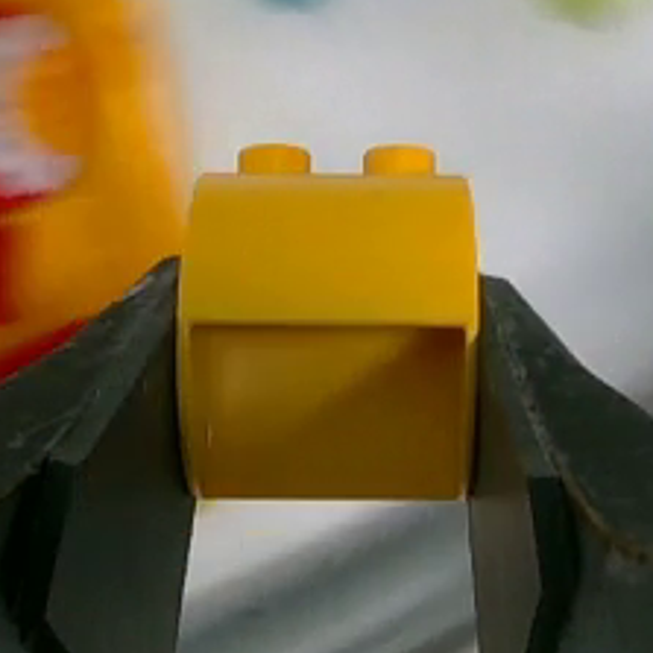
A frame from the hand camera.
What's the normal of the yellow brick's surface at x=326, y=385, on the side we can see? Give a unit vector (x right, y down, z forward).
x=0.01, y=0.35, z=-0.94

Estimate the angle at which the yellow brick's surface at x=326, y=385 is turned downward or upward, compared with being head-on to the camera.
Down by 23°.

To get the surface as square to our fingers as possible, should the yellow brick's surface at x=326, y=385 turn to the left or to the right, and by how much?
Turn it left by 4°.

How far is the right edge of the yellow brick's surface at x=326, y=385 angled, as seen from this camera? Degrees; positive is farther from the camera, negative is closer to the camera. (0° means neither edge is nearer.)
0

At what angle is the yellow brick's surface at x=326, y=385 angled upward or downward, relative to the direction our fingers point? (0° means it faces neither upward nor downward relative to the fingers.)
Up by 38°.

